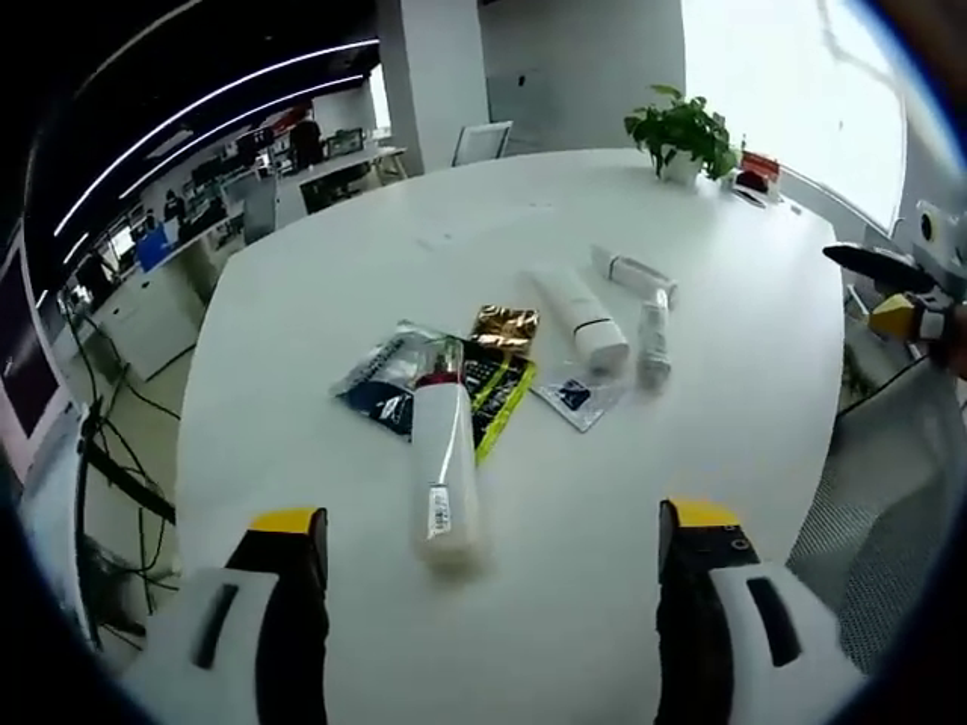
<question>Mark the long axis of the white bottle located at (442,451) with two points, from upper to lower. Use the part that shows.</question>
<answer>(440,337) and (449,564)</answer>
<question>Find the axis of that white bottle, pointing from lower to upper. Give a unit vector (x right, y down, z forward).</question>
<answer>x=-0.10, y=-0.72, z=0.69</answer>
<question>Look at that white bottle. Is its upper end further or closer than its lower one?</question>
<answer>further</answer>
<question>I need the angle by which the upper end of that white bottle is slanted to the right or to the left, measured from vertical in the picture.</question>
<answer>to the left by 2 degrees</answer>
